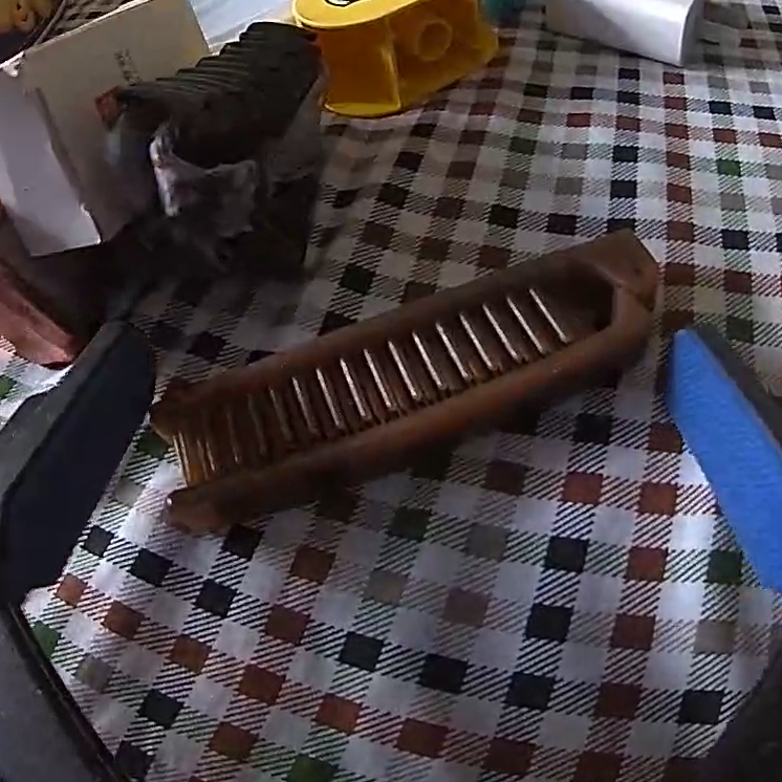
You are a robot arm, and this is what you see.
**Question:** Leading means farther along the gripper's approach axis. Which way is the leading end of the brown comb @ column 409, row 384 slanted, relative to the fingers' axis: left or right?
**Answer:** right

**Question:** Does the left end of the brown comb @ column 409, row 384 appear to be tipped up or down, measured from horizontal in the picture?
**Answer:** down

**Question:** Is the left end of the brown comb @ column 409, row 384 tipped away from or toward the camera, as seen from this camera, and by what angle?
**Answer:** 6° toward

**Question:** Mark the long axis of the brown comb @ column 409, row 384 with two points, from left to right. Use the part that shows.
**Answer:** column 153, row 478 and column 656, row 265

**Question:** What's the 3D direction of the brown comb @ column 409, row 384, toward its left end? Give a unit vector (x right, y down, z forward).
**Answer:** (-0.92, 0.39, -0.05)

